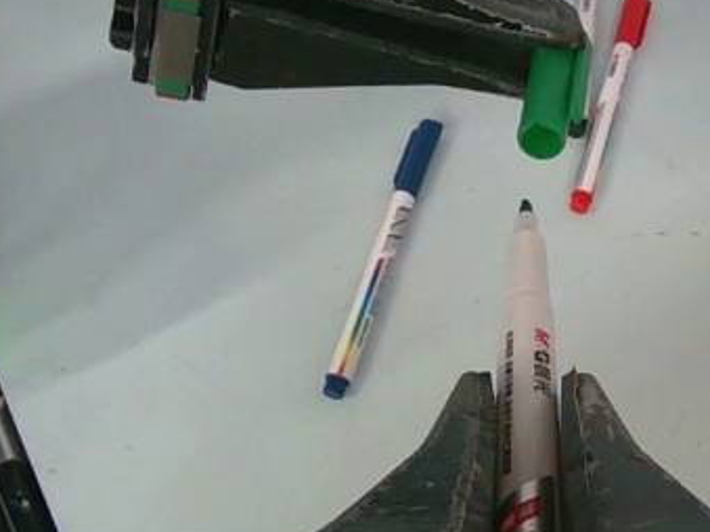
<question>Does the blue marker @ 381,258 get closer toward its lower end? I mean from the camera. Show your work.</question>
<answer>Ends: lower 331,398; upper 431,119
Axis, upper to lower (right, down, forward): (-0.31, 0.84, -0.44)
Result: Yes</answer>
